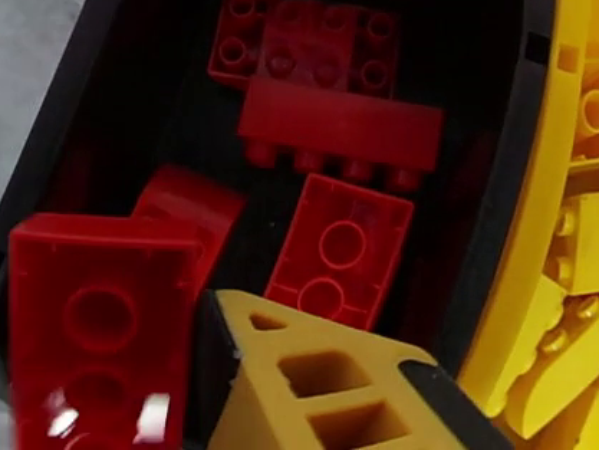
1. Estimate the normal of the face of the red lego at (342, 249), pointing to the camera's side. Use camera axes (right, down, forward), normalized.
(0.02, 0.09, -1.00)
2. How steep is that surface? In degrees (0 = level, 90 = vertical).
6 degrees
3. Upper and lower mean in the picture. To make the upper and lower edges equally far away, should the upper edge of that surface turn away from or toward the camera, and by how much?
Turn it away from the camera by 8 degrees
